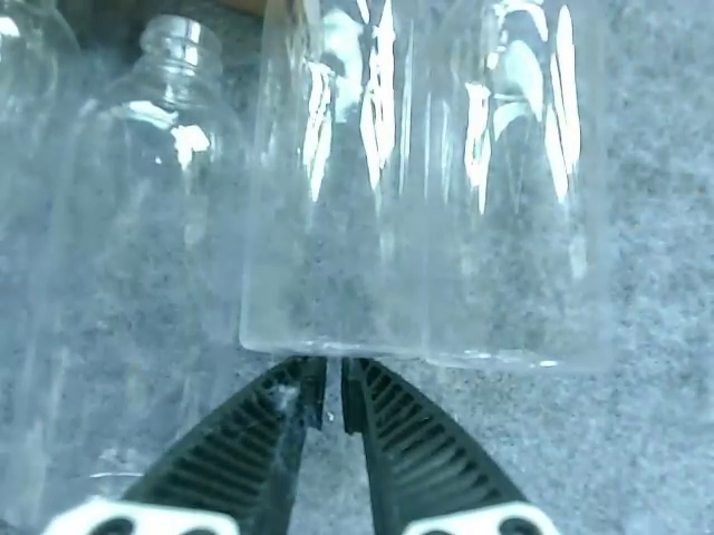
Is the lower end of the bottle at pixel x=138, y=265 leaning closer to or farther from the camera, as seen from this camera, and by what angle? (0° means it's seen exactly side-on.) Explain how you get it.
Ends: lower x=82, y=527; upper x=191, y=20
Axis, upper to lower (right, down, forward): [-0.15, 0.98, -0.13]
Result: closer by 5 degrees
